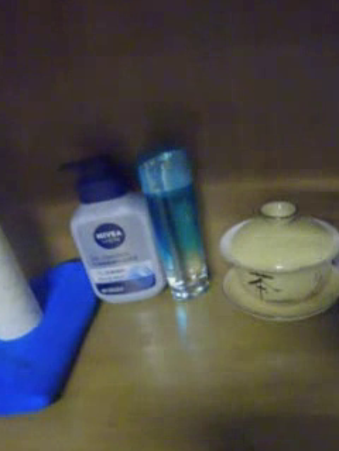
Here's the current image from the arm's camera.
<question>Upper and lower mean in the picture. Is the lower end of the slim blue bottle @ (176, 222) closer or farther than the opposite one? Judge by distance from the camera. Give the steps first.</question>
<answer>Ends: lower (192, 299); upper (161, 147)
Axis, upper to lower (right, down, forward): (0.16, 0.84, 0.51)
Result: Farther.</answer>
